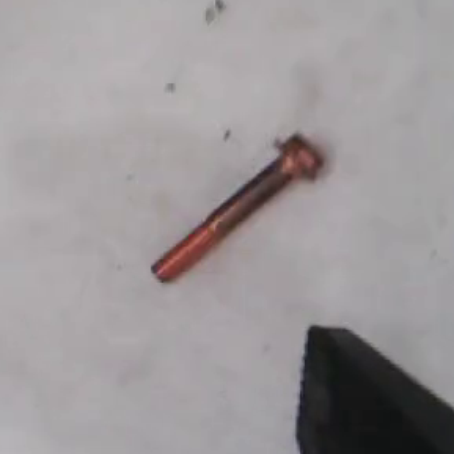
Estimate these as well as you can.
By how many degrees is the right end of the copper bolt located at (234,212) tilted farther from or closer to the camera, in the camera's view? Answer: 0°
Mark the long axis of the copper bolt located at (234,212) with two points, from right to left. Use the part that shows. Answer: (313,145) and (157,277)
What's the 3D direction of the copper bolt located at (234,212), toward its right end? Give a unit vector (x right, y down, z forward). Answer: (0.76, -0.65, -0.02)
